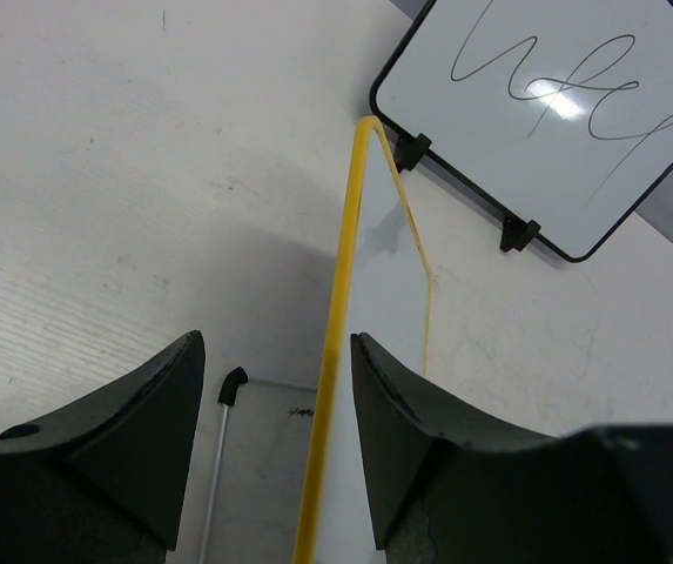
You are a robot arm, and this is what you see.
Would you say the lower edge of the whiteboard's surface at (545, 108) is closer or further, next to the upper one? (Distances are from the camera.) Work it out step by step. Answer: Normal (right, down, forward): [0.22, 0.43, -0.88]
Result: further
